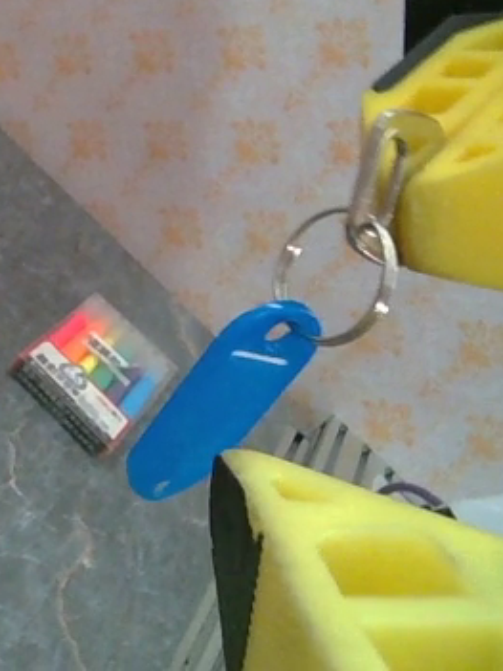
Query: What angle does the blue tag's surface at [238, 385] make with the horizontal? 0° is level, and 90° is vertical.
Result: 71 degrees.
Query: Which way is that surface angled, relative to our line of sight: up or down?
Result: Down.
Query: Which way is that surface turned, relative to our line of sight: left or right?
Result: Right.
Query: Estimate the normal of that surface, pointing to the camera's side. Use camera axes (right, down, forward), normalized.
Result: x=0.33, y=0.42, z=-0.84
